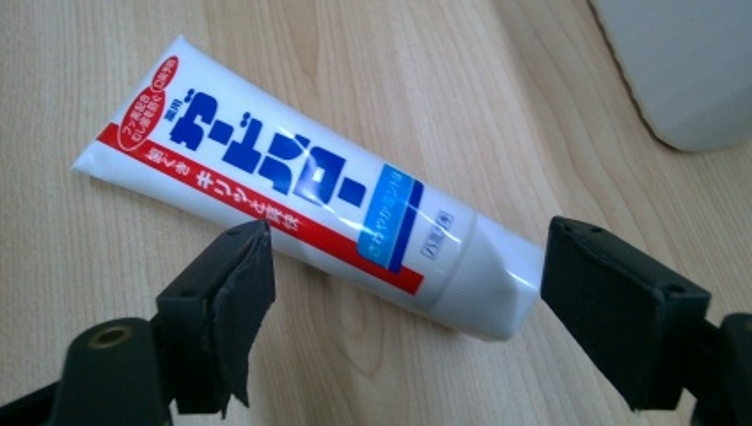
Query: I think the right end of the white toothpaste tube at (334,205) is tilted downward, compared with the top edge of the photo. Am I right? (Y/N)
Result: Y
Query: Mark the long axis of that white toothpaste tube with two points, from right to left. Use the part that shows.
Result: (531,307) and (113,89)
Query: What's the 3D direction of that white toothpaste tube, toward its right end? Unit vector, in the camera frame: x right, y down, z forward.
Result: [0.89, 0.46, 0.04]
